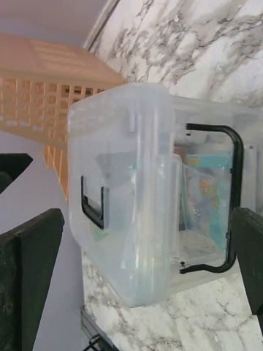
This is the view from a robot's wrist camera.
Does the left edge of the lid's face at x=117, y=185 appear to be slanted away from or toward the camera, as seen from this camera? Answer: Away.
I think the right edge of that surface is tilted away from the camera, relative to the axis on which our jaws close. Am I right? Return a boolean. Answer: False
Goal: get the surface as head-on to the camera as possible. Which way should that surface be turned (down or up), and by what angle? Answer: Turn it 4 degrees up.
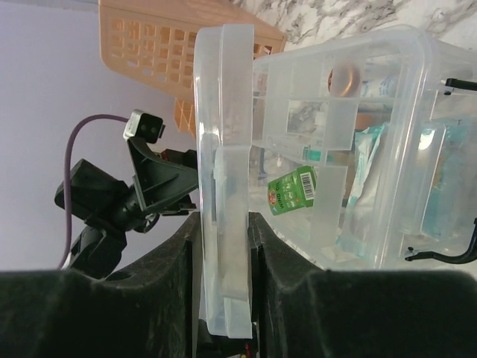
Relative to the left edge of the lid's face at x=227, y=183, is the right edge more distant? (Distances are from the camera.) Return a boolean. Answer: False
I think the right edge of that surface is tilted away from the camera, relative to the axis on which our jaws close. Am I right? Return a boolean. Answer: False
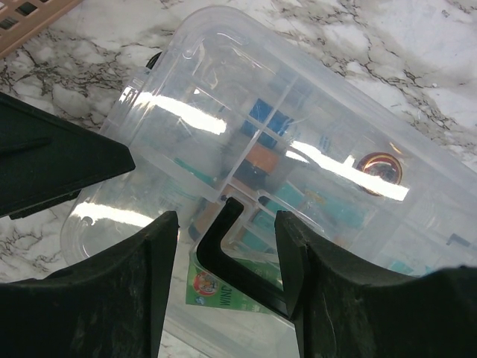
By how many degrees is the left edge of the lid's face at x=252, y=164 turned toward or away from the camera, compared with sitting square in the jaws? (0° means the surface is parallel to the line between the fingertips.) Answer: 2 degrees away.
